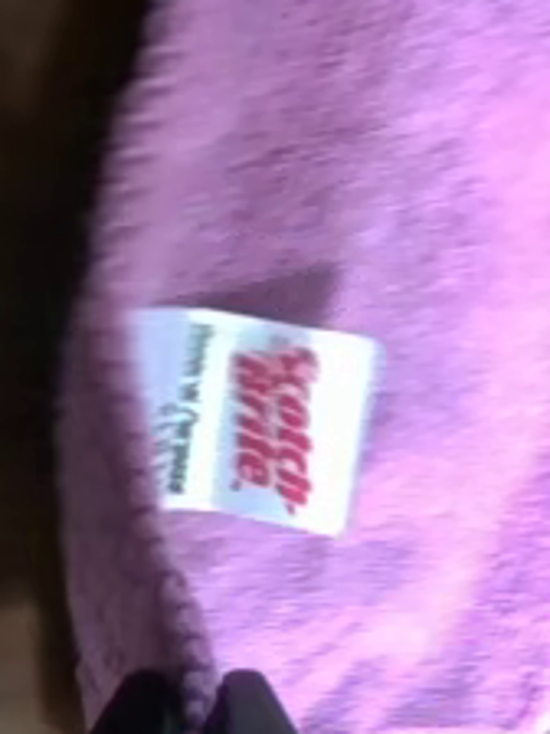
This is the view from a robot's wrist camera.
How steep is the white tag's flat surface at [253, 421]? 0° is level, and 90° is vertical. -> 2°
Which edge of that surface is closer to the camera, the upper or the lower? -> Upper
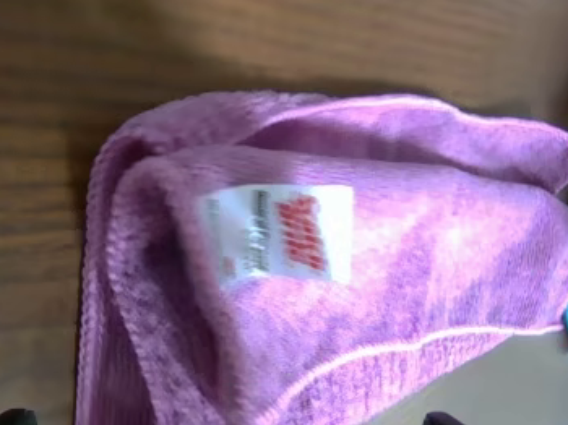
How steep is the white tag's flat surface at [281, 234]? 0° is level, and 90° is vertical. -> 42°
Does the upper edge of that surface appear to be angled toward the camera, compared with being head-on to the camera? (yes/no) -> Yes
